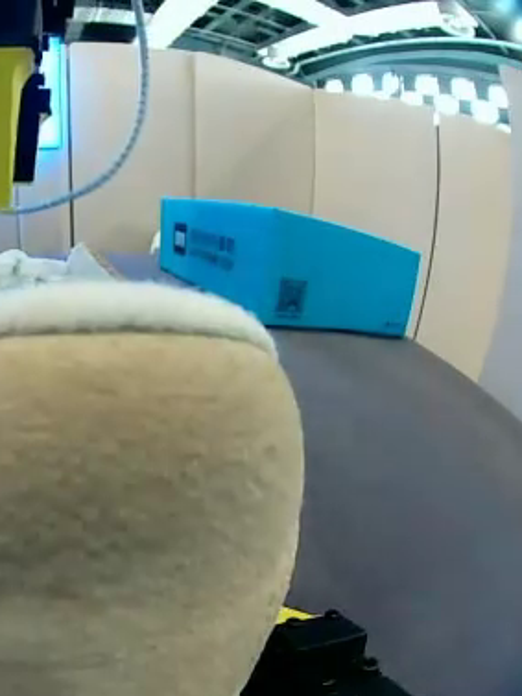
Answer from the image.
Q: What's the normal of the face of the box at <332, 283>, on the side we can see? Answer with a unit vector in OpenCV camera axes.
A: (0.52, 0.38, -0.77)
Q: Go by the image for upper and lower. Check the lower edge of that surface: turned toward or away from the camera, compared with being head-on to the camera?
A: Away
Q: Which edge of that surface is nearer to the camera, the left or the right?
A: Left
